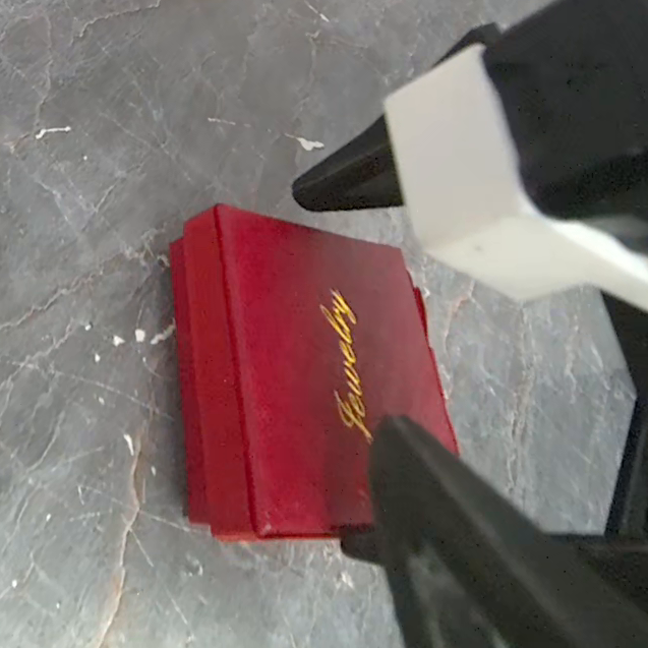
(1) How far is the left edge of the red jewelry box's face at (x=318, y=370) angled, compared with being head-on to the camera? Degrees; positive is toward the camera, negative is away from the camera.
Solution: 47
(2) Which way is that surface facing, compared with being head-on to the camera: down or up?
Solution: up
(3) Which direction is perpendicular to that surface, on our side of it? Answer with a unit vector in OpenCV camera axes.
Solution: [0.72, -0.26, -0.64]
